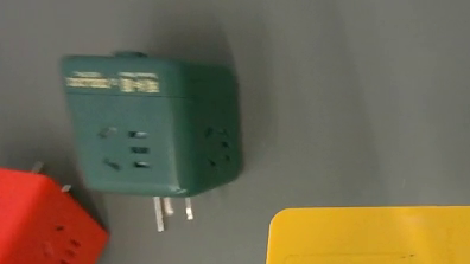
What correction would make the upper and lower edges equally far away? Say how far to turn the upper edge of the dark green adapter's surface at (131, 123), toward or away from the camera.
Turn it away from the camera by 6°.

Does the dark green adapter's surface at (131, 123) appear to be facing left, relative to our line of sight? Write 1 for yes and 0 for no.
1

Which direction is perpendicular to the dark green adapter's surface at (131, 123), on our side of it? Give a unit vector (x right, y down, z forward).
x=-0.43, y=0.08, z=-0.90

